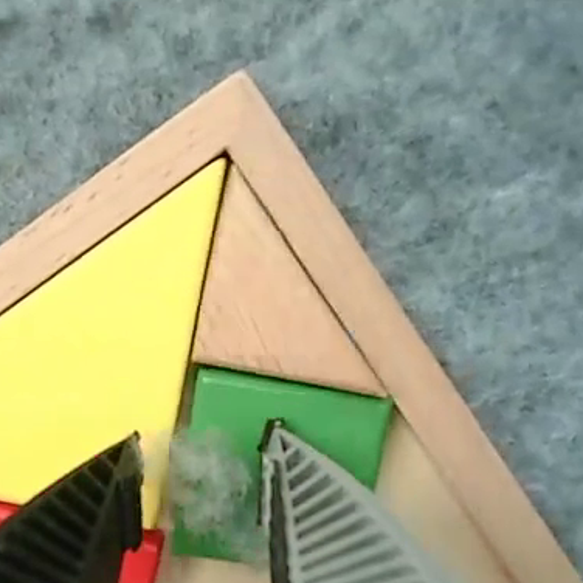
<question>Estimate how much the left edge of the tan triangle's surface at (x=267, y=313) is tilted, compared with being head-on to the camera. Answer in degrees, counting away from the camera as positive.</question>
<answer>-4</answer>
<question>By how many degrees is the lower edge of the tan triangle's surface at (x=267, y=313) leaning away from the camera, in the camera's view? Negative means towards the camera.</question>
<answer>5</answer>
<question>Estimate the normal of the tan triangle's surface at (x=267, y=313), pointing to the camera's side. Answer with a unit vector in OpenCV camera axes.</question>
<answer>(0.11, 0.06, -0.99)</answer>
